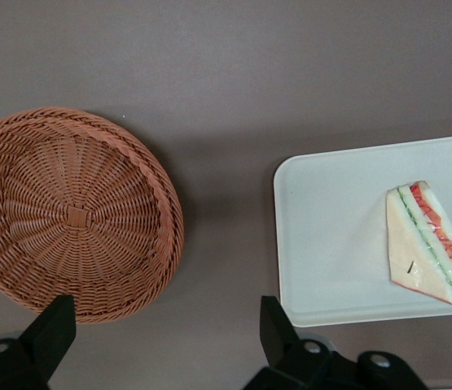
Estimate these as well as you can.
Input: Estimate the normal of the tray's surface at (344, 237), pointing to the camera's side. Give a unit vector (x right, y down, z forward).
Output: [0.05, 0.29, -0.95]
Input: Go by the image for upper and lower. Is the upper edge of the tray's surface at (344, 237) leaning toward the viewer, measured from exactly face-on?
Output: Yes
